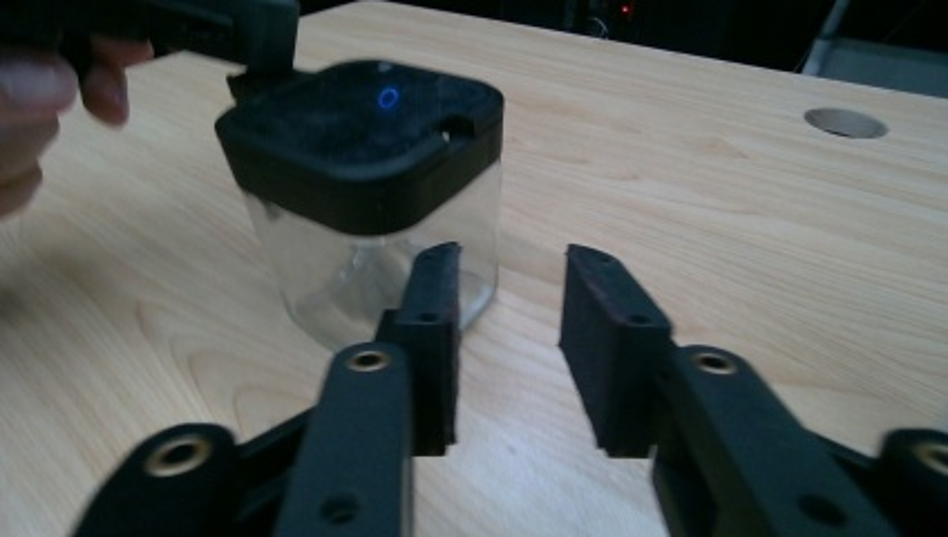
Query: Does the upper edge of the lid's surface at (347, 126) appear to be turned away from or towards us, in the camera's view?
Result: Away
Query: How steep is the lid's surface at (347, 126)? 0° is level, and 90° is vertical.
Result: 3°
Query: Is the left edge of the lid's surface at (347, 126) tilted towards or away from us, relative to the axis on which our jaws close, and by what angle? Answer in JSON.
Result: {"direction": "away", "degrees": 1}
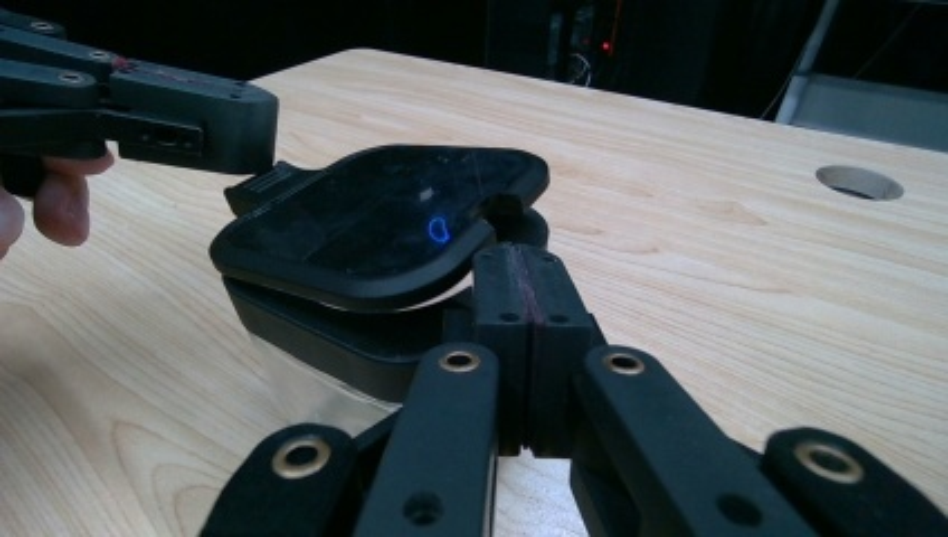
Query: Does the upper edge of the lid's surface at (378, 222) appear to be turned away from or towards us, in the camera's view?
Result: Away
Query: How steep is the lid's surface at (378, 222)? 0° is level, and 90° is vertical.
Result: 6°
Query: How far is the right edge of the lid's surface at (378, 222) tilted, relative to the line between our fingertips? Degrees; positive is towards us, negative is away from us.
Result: 7
